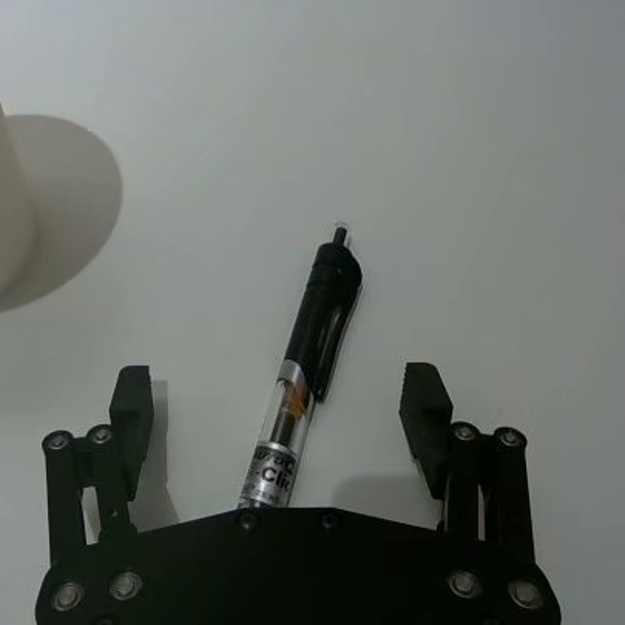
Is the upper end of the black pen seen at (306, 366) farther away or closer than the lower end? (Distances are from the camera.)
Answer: Farther away.
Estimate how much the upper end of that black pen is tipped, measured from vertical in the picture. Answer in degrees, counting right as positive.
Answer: 17
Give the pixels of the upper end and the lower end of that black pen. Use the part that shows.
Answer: (348, 228) and (260, 514)
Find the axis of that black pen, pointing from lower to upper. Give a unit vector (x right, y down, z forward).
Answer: (0.27, -0.84, 0.48)
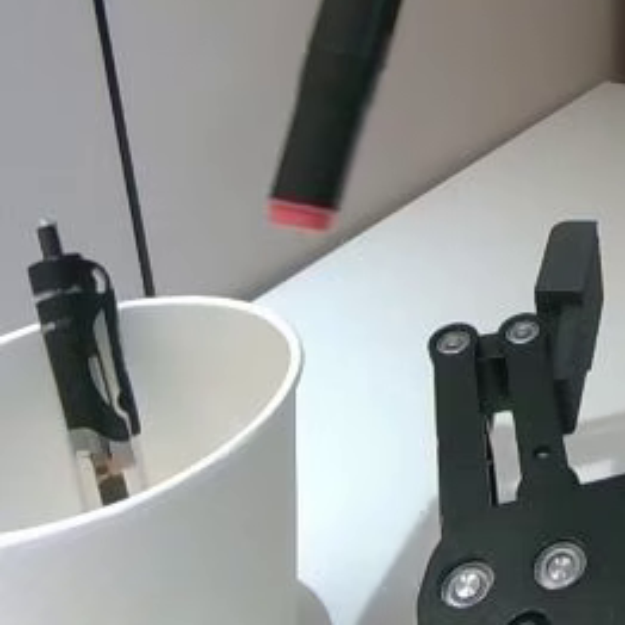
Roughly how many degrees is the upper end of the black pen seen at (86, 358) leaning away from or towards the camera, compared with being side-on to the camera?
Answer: 1 deg away.
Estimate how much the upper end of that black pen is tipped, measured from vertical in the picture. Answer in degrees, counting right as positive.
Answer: -13
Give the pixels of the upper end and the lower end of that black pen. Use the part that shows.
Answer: (53, 220) and (120, 499)
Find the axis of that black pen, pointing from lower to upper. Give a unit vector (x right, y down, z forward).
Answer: (-0.29, -0.96, -0.01)
